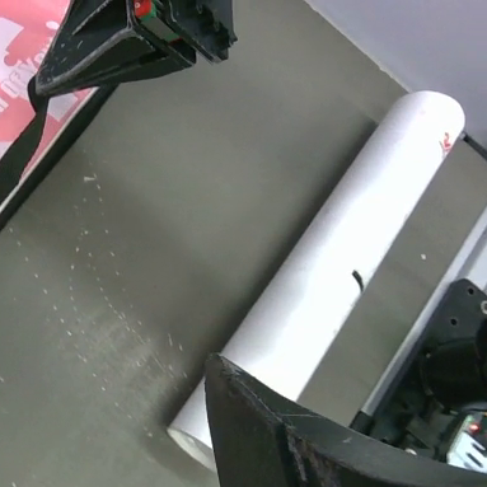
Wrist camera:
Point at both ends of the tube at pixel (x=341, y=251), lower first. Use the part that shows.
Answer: (x=260, y=381) and (x=438, y=93)
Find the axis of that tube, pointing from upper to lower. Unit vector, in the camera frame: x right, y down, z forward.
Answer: (-0.47, 0.70, -0.54)
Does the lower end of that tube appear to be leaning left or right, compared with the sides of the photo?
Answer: Left.
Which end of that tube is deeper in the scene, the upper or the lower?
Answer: Upper.
